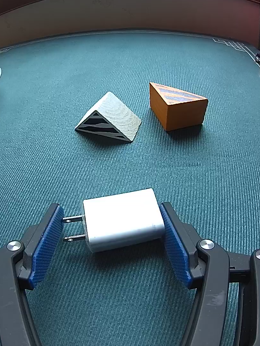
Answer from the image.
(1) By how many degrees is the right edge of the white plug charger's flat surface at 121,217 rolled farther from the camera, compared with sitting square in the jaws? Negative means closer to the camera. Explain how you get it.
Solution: Normal (right, down, forward): [0.06, -0.58, -0.82]
Line between the fingertips: [1.00, 0.00, 0.10]
Result: -1
